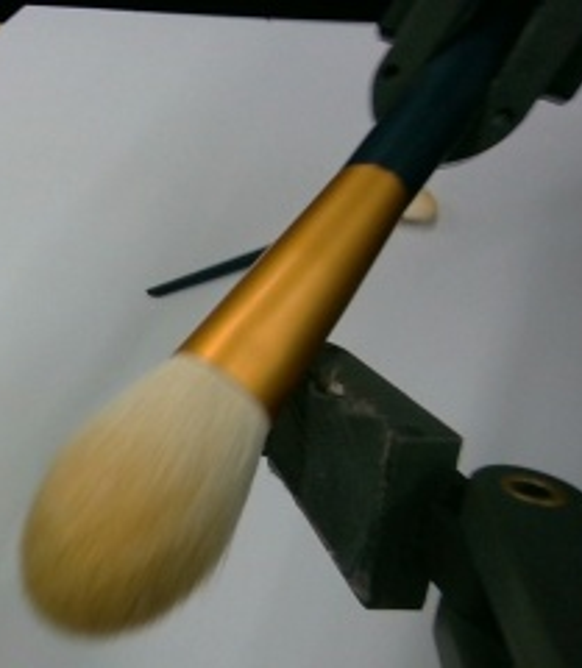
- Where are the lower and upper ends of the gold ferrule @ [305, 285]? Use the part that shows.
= [230, 387] and [387, 170]
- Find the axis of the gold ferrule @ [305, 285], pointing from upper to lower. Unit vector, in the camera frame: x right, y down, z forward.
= (-0.51, 0.76, -0.41)
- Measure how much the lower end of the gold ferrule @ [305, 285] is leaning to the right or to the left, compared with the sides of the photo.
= To the left by 36 deg.
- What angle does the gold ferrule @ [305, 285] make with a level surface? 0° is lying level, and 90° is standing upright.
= 11 deg.
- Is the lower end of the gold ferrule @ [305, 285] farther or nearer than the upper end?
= Nearer.
